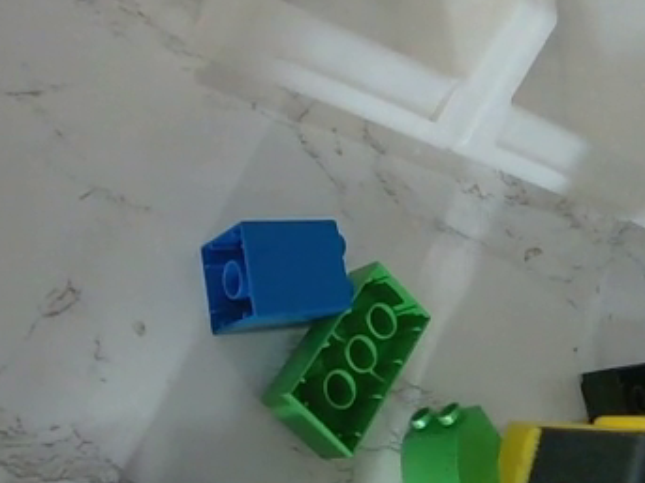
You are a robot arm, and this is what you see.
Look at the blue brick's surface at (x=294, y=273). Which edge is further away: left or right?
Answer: right
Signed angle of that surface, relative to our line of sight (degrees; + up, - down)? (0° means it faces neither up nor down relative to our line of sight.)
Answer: 15
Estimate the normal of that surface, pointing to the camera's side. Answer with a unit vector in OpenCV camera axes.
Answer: (0.54, -0.26, -0.80)
